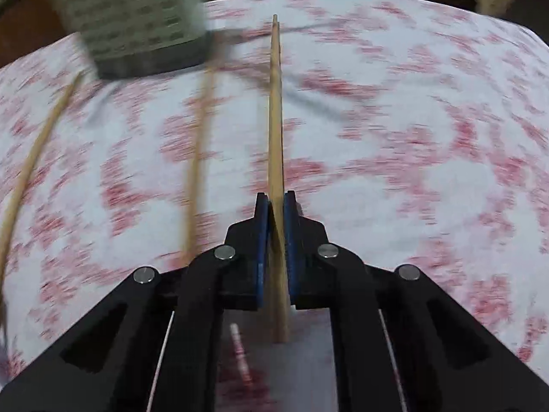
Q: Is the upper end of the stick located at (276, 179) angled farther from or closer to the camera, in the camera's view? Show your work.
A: Ends: upper (274, 15); lower (278, 342)
Axis, lower to upper (right, down, forward): (-0.01, -0.91, 0.41)
Result: Farther.
